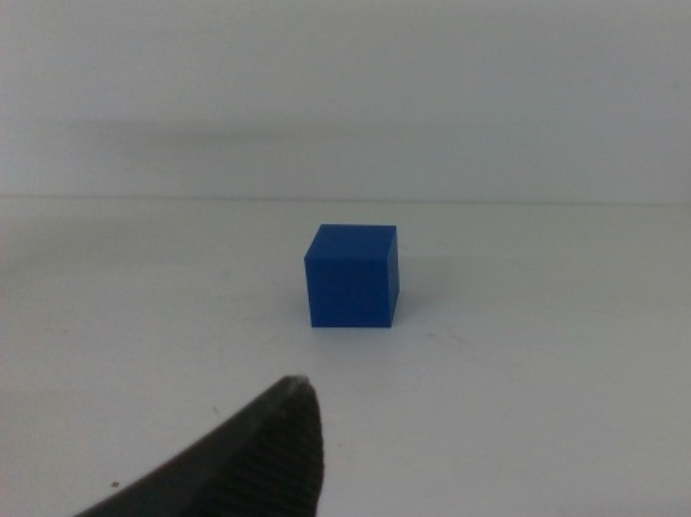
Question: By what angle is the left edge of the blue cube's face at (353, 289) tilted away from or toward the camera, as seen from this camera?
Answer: away from the camera by 10 degrees

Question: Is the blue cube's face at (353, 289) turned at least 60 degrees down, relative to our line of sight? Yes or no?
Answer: no

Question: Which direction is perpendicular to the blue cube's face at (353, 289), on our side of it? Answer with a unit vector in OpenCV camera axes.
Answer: x=-0.15, y=0.55, z=-0.82

